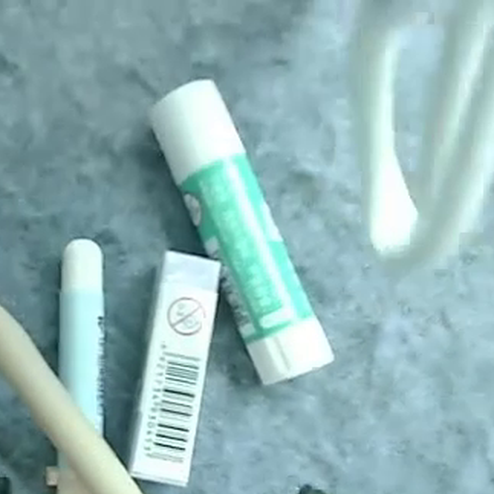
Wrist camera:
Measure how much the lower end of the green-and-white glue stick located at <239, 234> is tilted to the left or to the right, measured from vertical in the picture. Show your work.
Ends: lower <302, 374>; upper <173, 90>
Result: to the right by 24 degrees
